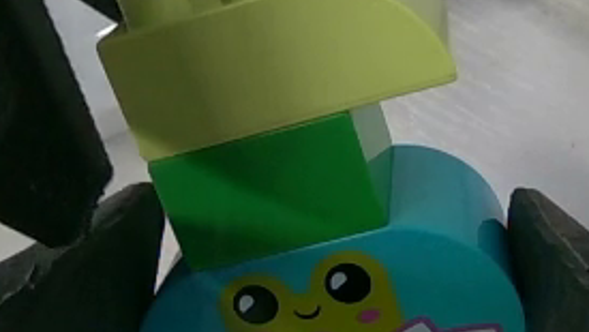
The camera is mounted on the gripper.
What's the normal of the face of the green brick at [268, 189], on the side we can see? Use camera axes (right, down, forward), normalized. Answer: x=-0.12, y=0.42, z=-0.90
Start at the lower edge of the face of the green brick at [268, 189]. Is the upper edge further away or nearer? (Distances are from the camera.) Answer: Nearer
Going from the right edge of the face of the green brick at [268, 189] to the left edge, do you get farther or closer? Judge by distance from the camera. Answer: Farther
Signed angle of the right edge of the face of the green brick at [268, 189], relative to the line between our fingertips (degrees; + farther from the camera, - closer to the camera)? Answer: -2
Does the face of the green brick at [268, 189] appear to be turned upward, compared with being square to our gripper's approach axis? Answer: Yes
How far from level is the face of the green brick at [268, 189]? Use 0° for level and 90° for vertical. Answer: 26 degrees
